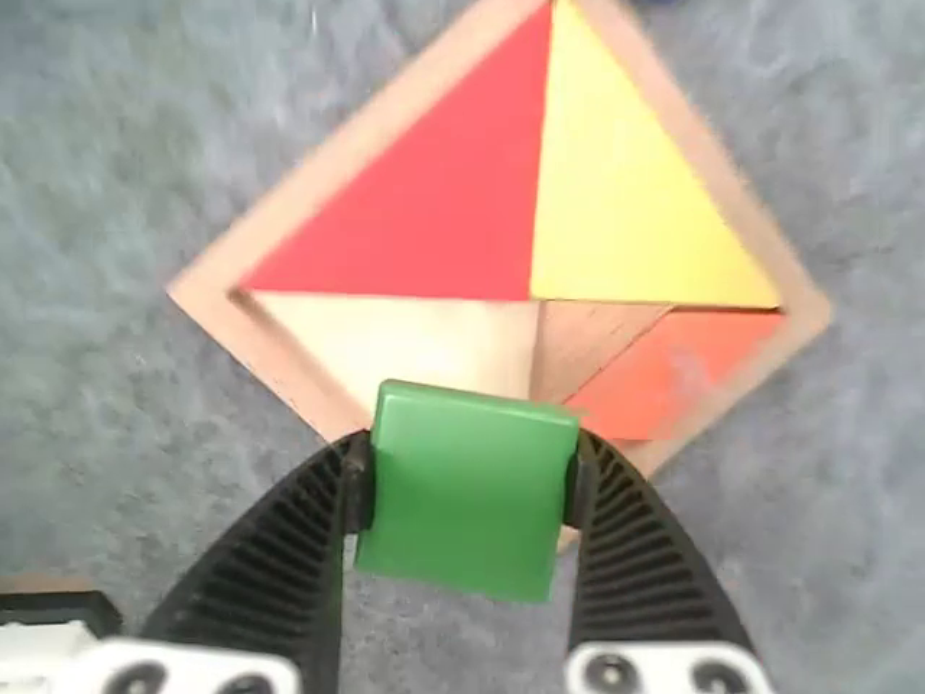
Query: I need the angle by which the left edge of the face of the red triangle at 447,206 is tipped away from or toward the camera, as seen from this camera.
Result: 8° toward.
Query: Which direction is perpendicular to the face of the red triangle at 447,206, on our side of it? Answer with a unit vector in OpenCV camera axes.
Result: [0.17, 0.26, -0.95]
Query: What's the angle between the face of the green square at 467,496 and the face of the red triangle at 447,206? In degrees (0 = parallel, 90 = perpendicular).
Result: 13°.
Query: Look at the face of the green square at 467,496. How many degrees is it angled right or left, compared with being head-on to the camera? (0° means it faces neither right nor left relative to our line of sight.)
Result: 0°.
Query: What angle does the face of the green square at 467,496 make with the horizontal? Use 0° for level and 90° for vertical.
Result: 14°.
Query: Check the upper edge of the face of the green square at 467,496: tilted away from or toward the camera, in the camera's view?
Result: Toward.
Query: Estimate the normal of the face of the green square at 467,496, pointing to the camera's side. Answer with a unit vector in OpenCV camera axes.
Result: [0.00, 0.13, -0.99]
